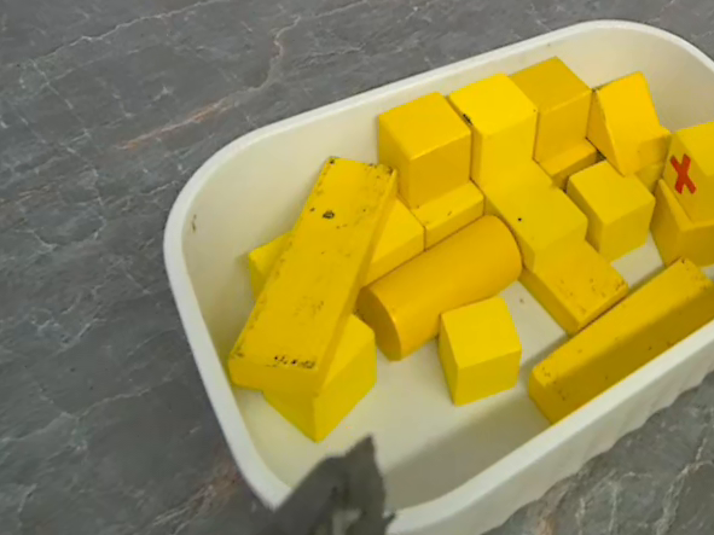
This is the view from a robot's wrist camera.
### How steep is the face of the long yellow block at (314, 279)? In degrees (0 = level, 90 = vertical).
0°.

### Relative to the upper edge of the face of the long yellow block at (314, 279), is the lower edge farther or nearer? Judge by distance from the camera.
Nearer.

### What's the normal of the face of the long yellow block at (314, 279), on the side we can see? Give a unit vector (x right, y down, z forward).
[-0.05, -0.62, -0.78]

